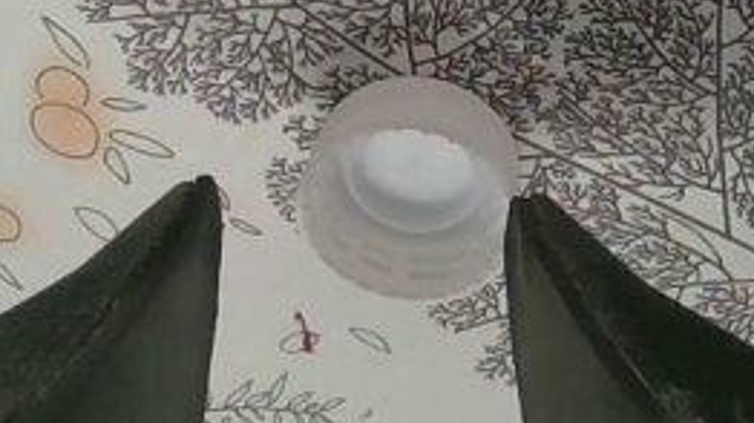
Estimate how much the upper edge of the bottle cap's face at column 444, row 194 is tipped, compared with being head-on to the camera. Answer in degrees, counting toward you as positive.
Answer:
26
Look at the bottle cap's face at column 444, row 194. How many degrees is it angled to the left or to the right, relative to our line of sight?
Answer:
To the left by 2°.
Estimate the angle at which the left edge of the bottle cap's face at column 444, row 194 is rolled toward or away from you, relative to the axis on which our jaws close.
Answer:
Away from me by 4°.
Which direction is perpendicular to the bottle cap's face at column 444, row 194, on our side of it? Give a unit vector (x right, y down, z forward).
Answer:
(-0.08, 0.46, -0.89)
